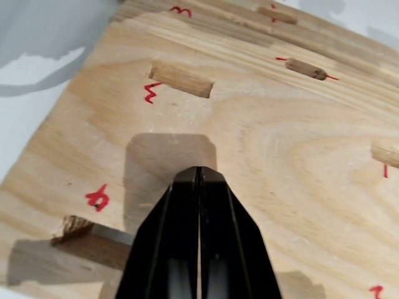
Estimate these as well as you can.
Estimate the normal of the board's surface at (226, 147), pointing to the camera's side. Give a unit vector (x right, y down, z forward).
[0.12, -0.37, -0.92]

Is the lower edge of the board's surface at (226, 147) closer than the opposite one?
Yes.

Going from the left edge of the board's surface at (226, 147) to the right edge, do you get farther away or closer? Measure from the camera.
Farther away.

